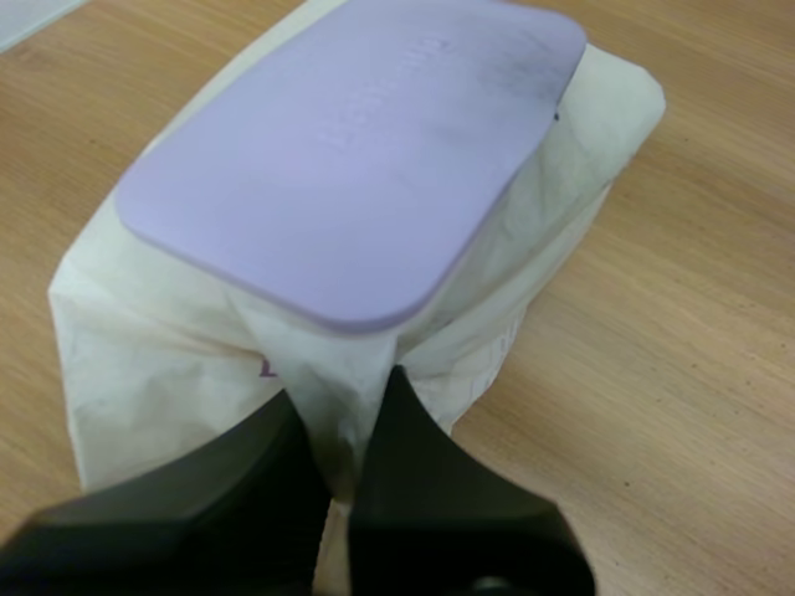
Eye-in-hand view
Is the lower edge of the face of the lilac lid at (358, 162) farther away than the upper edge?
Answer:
no
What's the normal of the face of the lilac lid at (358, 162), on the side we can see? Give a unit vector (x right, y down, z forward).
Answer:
(-0.01, -0.52, -0.85)
